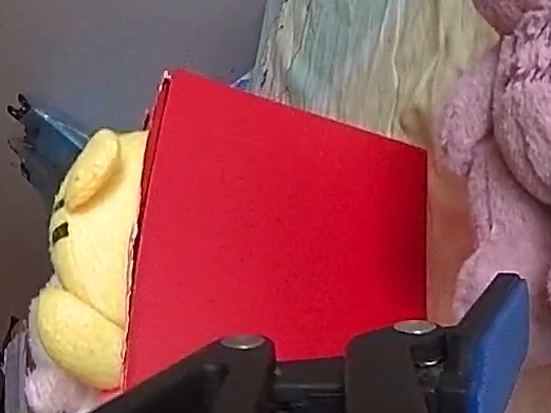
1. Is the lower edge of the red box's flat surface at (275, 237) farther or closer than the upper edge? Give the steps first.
Normal (right, down, forward): [0.34, -0.34, -0.88]
Result: closer
